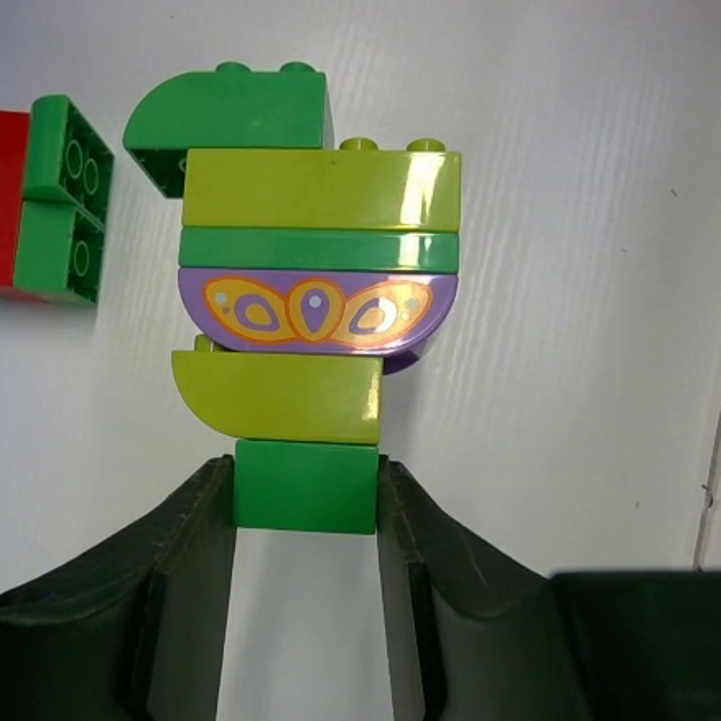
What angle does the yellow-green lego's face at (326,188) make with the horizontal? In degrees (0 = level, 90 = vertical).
5°
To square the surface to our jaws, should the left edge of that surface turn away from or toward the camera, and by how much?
turn it 4° toward the camera
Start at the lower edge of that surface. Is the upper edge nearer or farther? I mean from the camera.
farther
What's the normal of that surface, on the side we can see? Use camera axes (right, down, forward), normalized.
x=-0.04, y=-0.15, z=-0.99
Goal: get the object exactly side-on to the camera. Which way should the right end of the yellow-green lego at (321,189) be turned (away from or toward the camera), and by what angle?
turn it 5° away from the camera
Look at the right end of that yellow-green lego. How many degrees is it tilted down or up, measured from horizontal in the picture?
2° up
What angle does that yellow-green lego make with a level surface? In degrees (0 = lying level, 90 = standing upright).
4°
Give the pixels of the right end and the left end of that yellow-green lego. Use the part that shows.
(461,186) and (181,193)
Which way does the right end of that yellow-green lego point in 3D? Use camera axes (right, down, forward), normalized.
x=1.00, y=-0.01, z=-0.03
